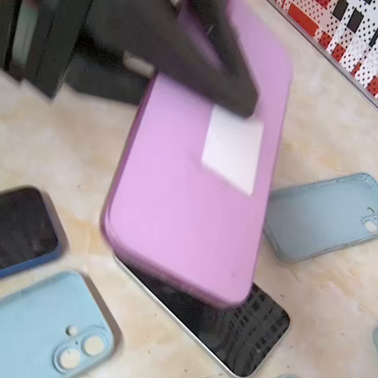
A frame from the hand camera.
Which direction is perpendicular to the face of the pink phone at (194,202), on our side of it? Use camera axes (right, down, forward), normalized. (0.55, -0.35, -0.76)
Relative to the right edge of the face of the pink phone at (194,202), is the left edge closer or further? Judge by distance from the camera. Closer.
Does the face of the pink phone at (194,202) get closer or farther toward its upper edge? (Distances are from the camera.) Farther.
